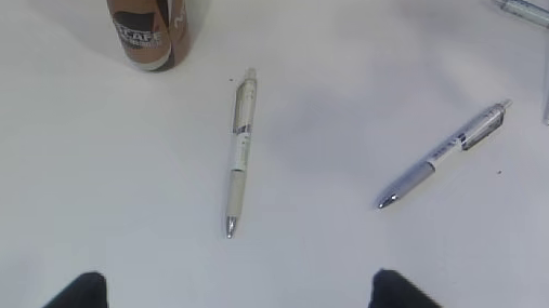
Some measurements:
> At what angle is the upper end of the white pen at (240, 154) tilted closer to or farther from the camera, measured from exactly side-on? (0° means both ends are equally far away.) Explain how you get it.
Ends: upper (249, 68); lower (231, 238)
Axis, lower to upper (right, down, forward): x=0.07, y=-0.93, z=0.35
Result: Farther from the camera by 21°.
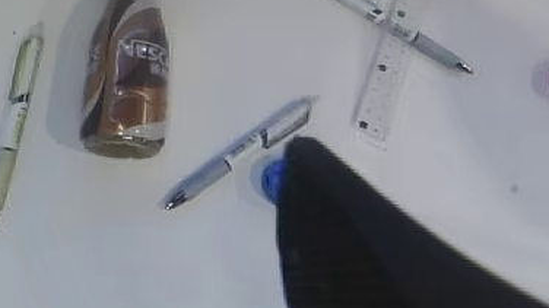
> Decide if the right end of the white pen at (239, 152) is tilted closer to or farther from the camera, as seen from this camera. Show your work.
Ends: right (316, 99); left (163, 204)
Axis, left to right (right, down, forward): x=0.74, y=-0.53, z=0.43
Result: Farther from the camera.
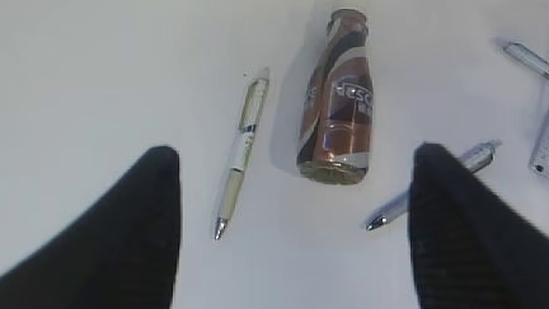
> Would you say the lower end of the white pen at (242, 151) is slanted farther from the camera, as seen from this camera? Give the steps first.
Ends: lower (219, 240); upper (263, 68)
Axis, upper to lower (right, down, forward): x=-0.22, y=0.94, z=-0.27
Result: No.
